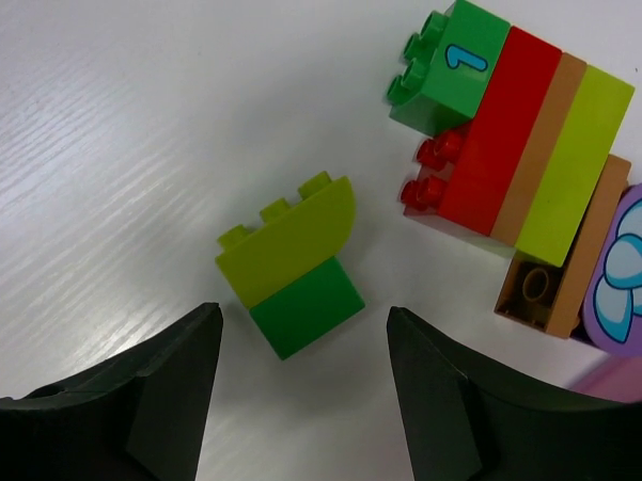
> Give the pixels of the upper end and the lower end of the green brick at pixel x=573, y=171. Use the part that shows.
x=615, y=68 and x=538, y=260
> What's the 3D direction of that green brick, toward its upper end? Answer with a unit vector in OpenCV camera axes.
(0.36, -0.93, 0.01)
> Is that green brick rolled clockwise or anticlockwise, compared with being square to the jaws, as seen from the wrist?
Clockwise
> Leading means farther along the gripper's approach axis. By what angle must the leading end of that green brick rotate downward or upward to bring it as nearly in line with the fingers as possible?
Turn it 44 deg down
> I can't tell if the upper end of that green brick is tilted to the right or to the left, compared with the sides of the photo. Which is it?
Right
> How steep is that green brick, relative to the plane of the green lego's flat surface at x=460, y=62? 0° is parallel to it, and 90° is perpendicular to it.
1 deg
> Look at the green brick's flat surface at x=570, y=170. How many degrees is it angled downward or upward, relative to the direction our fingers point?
44 deg up
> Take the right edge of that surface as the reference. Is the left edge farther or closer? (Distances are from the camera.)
Closer
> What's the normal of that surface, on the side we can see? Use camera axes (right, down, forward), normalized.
(0.15, 0.05, -0.99)
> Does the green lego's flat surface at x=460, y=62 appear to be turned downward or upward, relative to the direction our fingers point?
Up
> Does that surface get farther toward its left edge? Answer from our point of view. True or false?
False
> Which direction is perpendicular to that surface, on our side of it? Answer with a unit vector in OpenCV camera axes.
(0.12, 0.05, -0.99)
